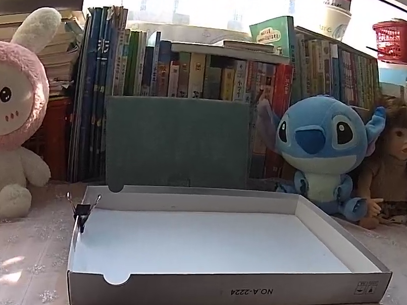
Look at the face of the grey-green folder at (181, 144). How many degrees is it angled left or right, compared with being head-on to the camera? 11° right.
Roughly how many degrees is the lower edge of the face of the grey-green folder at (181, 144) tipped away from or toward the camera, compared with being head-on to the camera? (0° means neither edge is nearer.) 3° toward.
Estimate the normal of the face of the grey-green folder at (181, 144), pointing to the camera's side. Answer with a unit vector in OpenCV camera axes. (0.24, -0.04, -0.97)
